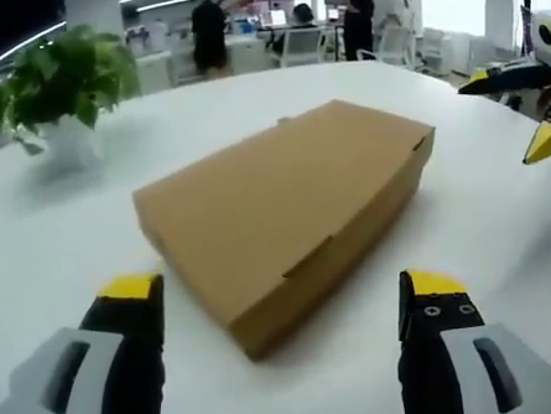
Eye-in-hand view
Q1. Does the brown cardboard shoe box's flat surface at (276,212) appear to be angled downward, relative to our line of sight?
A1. no

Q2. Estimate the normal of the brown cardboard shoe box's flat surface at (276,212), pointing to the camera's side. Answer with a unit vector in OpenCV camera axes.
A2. (-0.08, -0.75, -0.66)

